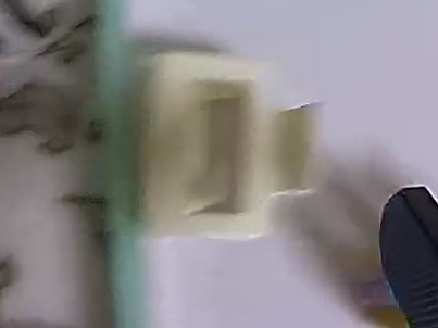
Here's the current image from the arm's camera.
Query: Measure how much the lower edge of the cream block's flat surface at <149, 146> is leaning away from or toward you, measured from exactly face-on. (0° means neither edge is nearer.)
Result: 7° toward.
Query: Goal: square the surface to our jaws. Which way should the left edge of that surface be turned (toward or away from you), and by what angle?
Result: Turn it 6° away from me.
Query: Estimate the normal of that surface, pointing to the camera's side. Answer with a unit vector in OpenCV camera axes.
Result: x=0.20, y=-0.10, z=-0.97
